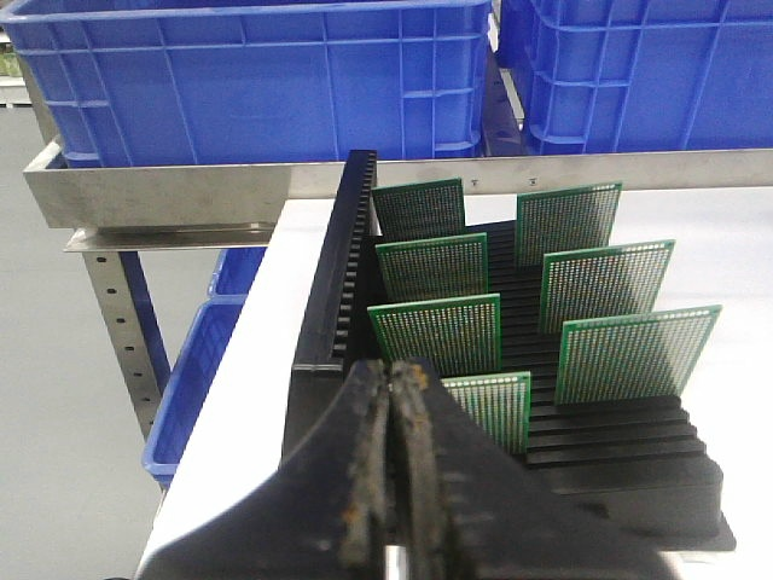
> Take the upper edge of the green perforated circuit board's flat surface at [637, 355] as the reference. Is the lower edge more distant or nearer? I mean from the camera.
More distant.
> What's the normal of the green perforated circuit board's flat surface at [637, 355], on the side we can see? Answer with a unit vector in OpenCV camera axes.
x=0.04, y=0.74, z=-0.67
